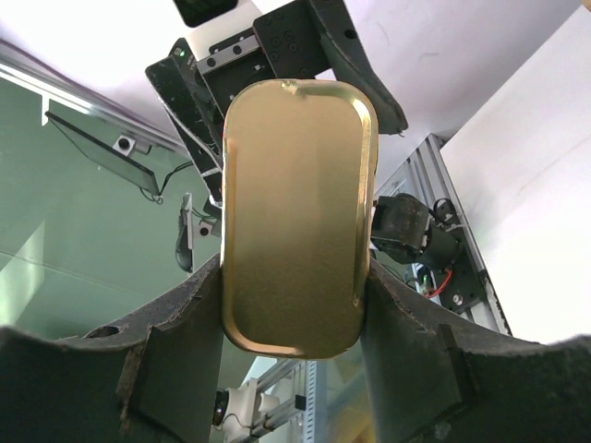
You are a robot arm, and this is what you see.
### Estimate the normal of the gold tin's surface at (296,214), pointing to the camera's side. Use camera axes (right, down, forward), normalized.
[-0.06, 0.16, -0.98]

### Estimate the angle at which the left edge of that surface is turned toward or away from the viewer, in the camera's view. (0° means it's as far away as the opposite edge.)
Away from the viewer by 4 degrees

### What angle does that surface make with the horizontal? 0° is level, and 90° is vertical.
74 degrees

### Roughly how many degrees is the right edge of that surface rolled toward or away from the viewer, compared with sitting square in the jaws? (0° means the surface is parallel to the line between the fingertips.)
Toward the viewer by 4 degrees

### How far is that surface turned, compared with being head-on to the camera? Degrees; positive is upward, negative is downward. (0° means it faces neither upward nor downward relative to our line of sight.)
-8

